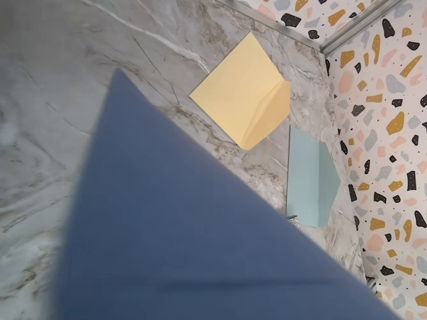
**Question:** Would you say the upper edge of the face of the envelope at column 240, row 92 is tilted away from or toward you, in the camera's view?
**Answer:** Away

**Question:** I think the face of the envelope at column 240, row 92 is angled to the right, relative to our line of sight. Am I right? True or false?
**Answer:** True

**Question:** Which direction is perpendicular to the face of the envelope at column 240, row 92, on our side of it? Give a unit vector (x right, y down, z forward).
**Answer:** (0.40, -0.24, -0.88)

